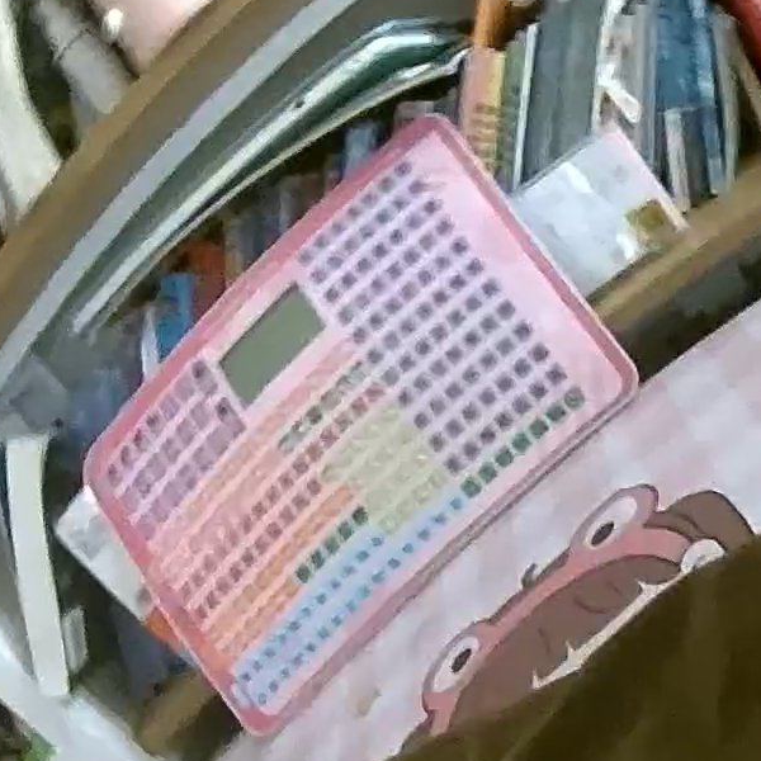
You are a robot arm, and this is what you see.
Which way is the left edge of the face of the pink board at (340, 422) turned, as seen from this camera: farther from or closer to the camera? Farther
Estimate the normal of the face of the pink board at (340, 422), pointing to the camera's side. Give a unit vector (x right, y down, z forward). (-0.36, -0.10, -0.93)
